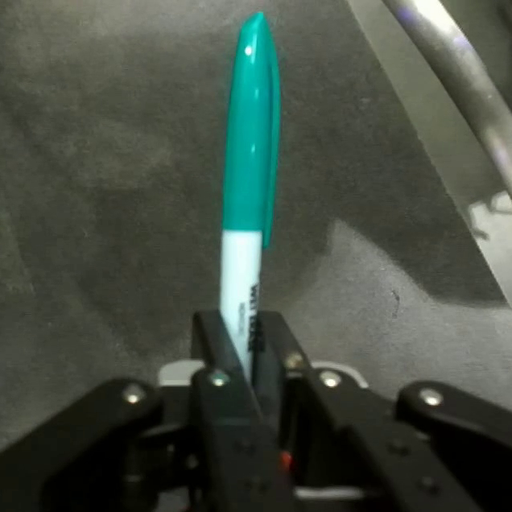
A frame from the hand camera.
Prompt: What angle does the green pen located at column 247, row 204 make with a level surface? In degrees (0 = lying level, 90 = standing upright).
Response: 9 degrees

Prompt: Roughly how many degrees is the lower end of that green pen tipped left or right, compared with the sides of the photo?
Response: left by 4 degrees

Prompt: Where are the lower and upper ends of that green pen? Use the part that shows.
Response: column 234, row 378 and column 261, row 13

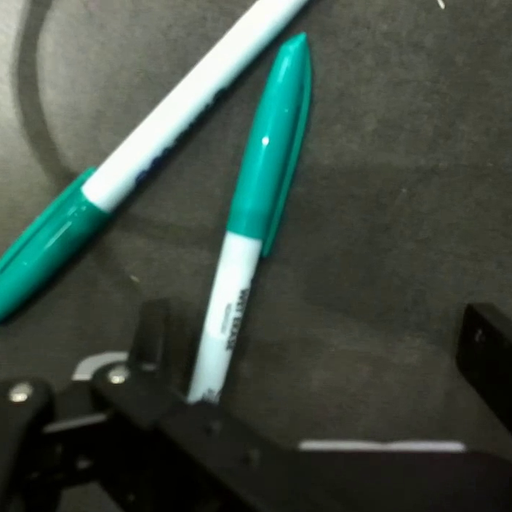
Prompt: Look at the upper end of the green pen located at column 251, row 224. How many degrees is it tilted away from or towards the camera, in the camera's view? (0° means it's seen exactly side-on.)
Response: towards the camera by 6 degrees

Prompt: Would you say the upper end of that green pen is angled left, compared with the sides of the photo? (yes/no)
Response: no

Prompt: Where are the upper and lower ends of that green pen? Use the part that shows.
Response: column 305, row 34 and column 201, row 404

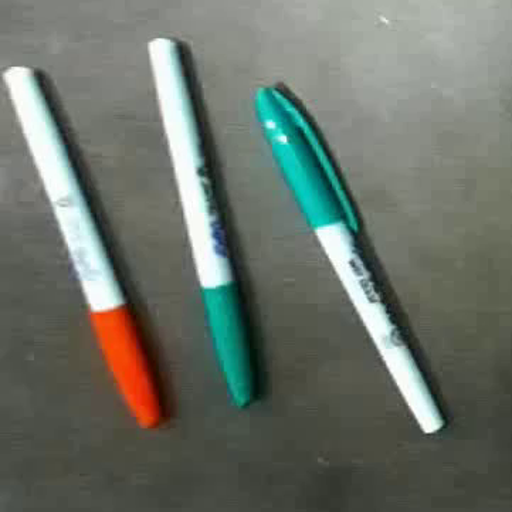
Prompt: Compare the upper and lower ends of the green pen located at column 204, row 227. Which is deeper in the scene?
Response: the lower end

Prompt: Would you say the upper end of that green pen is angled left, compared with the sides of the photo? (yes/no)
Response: yes

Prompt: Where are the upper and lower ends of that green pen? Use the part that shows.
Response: column 159, row 38 and column 246, row 405

